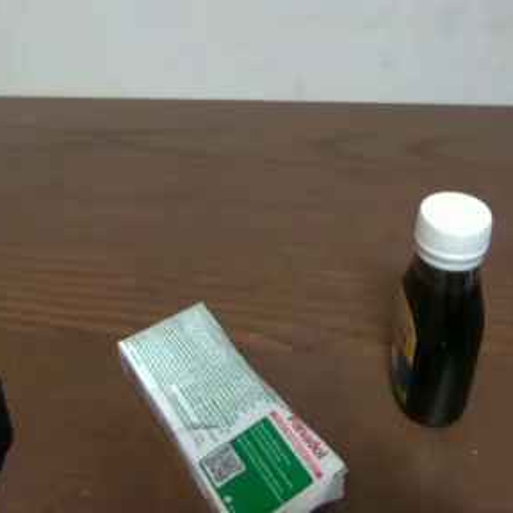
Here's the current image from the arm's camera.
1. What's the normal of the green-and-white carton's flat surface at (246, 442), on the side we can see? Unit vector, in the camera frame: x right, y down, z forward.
[-0.06, -0.70, -0.71]
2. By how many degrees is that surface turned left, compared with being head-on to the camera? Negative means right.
5
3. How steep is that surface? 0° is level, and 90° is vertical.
8 degrees
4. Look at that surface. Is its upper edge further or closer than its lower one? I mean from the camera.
Further
